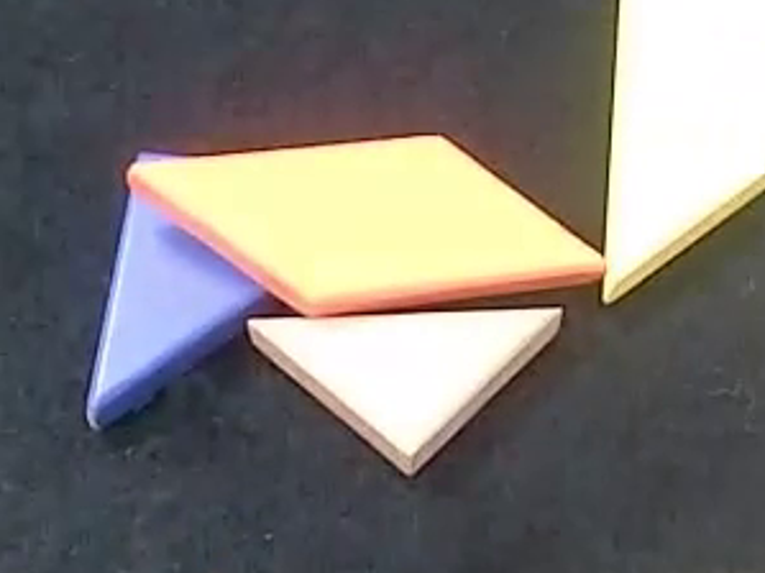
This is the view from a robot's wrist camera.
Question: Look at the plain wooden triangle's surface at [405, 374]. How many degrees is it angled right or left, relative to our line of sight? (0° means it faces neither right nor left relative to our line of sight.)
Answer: 0°

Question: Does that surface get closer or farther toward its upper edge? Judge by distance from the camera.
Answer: farther

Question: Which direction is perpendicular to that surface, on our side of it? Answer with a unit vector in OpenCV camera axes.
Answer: [-0.01, -0.48, -0.88]

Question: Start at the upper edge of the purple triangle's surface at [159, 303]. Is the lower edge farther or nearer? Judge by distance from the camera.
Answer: nearer

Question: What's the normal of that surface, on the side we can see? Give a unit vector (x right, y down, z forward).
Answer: [-0.03, -0.45, -0.89]

